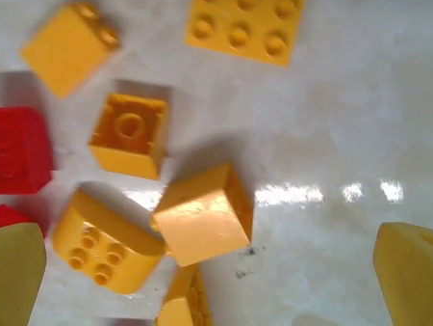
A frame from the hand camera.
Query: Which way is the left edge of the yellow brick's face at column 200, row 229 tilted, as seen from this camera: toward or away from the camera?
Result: Away.
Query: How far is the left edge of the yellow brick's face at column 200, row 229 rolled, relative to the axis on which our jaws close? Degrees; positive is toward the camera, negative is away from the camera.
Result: -9
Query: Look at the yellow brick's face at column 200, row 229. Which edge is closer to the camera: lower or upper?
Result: Upper.
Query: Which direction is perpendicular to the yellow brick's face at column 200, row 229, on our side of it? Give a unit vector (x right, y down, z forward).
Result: [-0.12, 0.40, -0.91]
